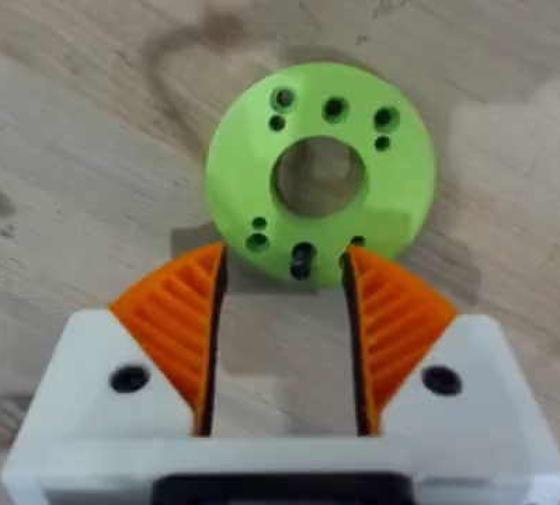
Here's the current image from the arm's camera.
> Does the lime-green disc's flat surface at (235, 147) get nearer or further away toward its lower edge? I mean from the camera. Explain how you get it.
Normal (right, down, forward): (-0.04, 0.35, -0.94)
Result: Further away.
